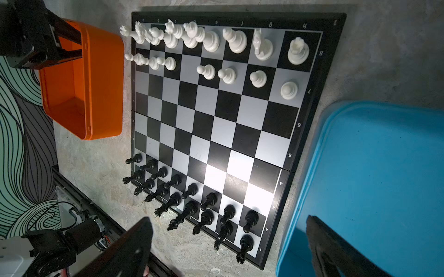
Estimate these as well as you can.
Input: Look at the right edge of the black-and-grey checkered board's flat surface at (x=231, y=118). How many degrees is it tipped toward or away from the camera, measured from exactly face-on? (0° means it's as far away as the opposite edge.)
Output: 25° toward the camera
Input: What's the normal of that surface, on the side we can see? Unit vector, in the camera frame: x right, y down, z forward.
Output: (-0.48, 0.19, -0.86)
